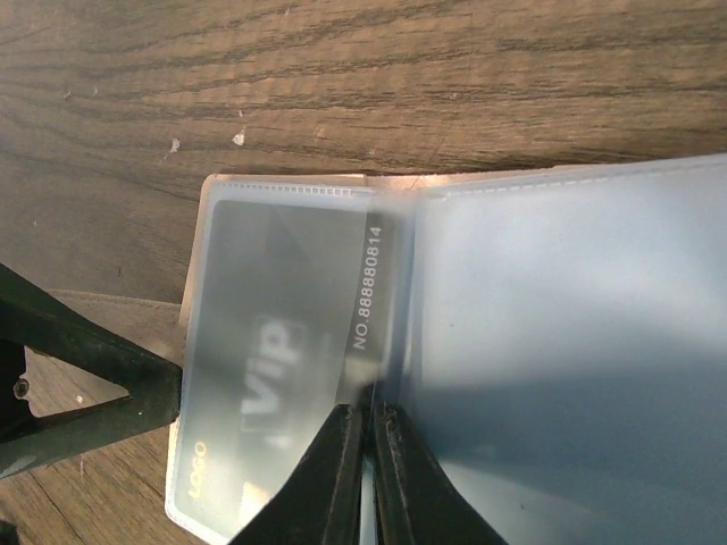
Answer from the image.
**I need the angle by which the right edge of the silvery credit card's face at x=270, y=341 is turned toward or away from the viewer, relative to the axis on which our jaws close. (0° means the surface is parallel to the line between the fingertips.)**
toward by 29 degrees

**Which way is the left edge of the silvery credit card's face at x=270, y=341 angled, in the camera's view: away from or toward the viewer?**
away

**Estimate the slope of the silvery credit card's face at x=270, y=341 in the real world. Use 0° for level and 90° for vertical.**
4 degrees

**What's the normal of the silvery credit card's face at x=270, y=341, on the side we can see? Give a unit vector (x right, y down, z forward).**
(-0.49, -0.06, -0.87)

